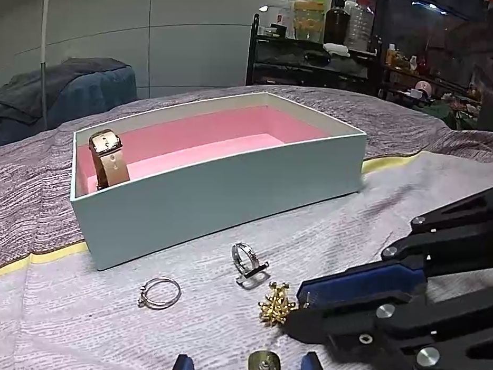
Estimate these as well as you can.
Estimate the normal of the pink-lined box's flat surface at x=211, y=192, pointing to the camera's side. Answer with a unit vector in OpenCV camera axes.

x=0.45, y=0.40, z=-0.80

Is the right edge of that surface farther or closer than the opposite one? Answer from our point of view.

Farther.

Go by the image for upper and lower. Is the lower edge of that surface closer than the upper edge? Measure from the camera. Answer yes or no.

No.

